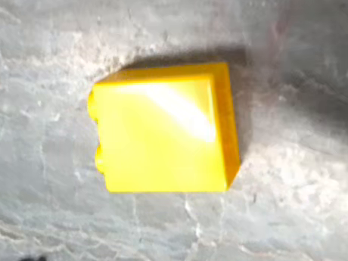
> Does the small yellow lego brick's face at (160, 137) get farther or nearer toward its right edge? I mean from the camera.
nearer
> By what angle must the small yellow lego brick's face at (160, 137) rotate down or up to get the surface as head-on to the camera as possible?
turn it 23° up
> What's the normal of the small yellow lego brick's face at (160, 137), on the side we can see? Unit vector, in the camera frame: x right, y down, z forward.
[-0.35, 0.36, -0.86]
